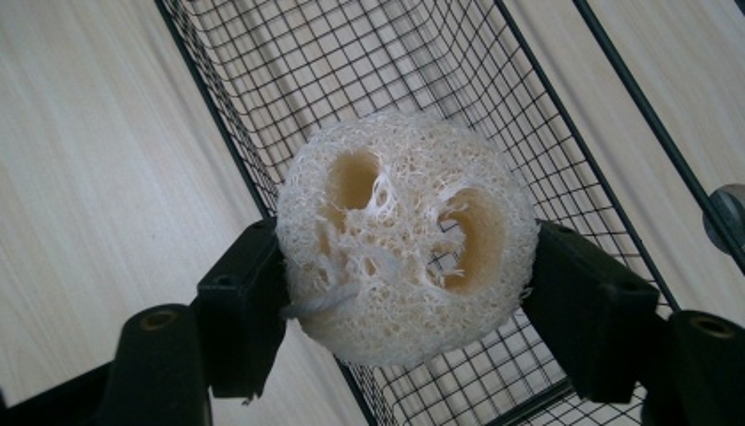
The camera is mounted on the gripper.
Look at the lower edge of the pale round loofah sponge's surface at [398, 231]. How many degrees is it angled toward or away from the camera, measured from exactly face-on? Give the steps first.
Normal (right, down, forward): [0.01, -0.10, -1.00]
Result: 3 degrees toward.
